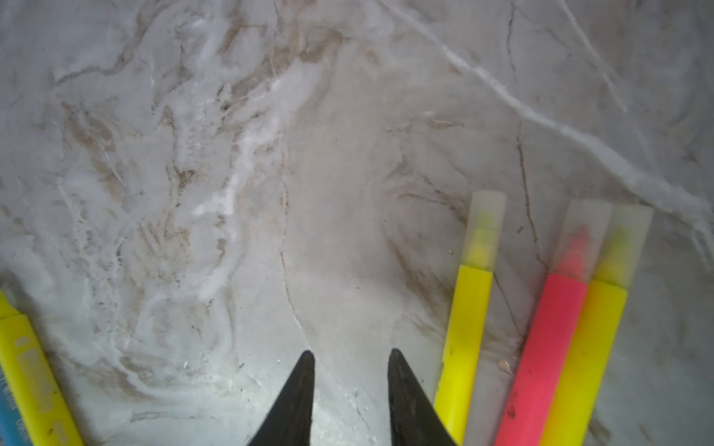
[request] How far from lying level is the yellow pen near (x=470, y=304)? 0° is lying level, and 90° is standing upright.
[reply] 8°.
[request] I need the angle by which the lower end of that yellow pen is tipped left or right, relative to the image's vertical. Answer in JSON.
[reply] {"direction": "left", "degrees": 10}
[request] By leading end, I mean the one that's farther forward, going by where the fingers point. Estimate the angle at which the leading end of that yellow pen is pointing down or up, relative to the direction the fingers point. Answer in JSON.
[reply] {"direction": "up", "degrees": 54}
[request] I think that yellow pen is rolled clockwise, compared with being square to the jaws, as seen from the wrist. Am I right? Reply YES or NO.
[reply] YES
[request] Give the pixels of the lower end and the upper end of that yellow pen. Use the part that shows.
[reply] (x=447, y=439) and (x=490, y=190)
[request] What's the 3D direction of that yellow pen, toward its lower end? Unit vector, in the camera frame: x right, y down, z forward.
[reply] [-0.25, 0.96, -0.15]
